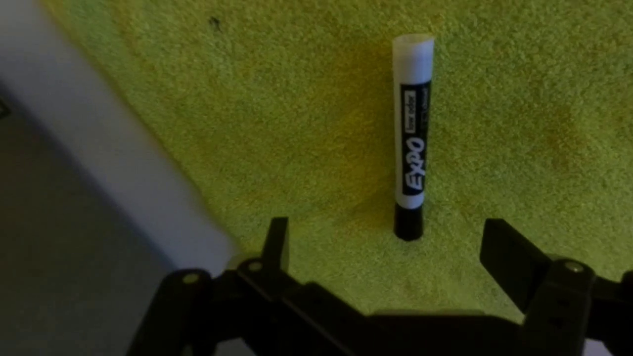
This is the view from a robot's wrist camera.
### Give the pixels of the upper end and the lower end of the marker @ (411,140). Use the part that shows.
(414,34) and (408,240)

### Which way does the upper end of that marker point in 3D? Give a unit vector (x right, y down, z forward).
[-0.12, -0.82, -0.56]

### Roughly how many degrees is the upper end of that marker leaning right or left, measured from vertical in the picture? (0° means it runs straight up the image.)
2 deg right.

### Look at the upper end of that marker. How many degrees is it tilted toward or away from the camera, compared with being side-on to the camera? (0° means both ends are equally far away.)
32 deg toward.

